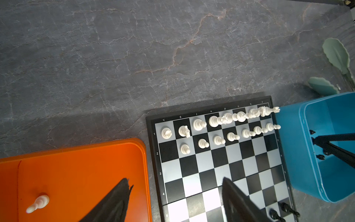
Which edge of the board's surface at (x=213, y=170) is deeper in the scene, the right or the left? the right edge
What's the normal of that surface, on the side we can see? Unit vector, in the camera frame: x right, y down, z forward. [0.22, -0.12, -0.97]
